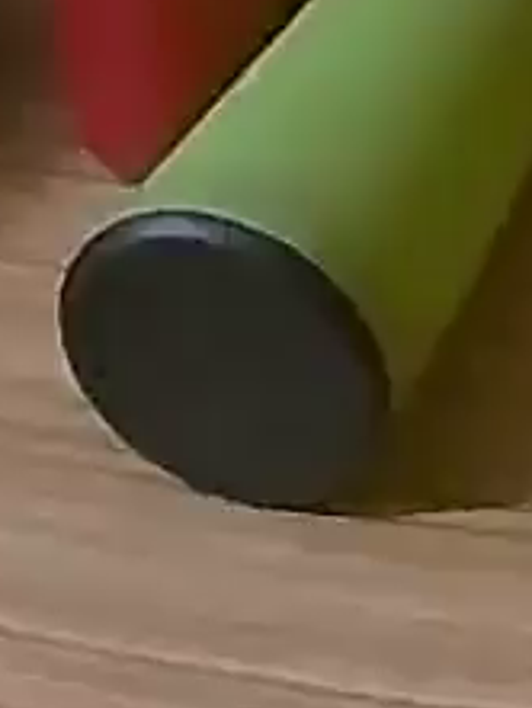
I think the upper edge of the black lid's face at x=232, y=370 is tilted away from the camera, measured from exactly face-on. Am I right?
no

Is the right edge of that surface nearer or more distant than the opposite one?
nearer

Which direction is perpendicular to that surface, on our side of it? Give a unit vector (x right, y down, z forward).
[-0.37, 0.55, -0.74]

